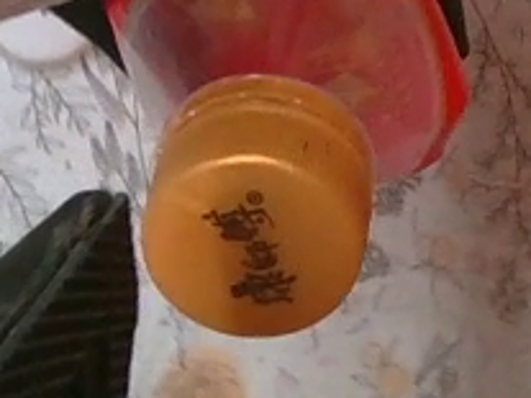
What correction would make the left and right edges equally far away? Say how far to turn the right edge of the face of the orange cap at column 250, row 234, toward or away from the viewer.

Turn it away from the viewer by 4°.

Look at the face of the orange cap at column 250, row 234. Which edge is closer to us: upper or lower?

The upper edge.

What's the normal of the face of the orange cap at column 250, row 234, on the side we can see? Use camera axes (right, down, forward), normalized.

x=-0.04, y=0.52, z=-0.85

